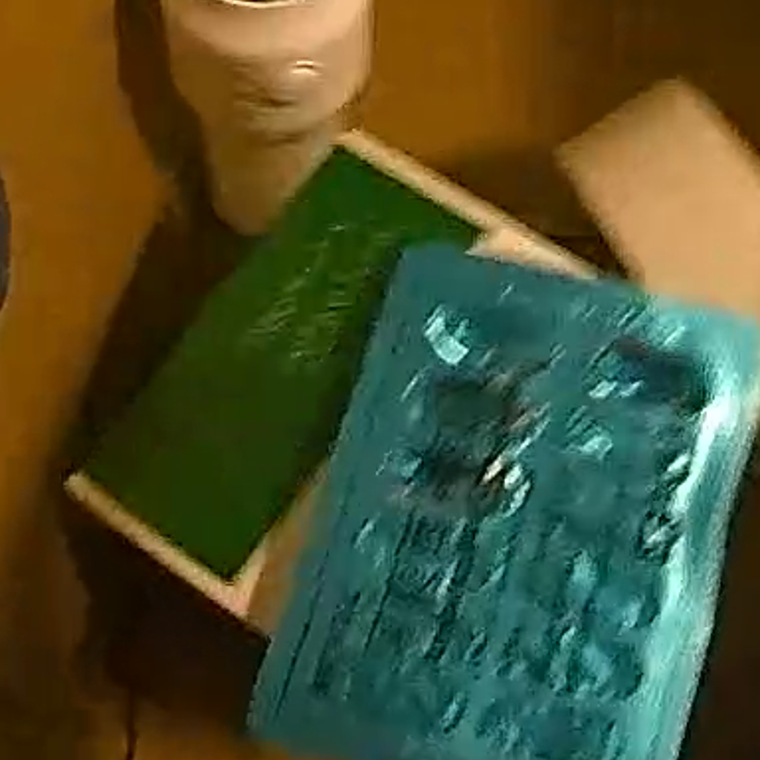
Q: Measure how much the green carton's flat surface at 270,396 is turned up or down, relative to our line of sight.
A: Up by 15 deg.
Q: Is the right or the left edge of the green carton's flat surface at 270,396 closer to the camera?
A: The right edge.
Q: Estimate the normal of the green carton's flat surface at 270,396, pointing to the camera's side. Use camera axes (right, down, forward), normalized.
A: x=-0.19, y=-0.26, z=-0.95
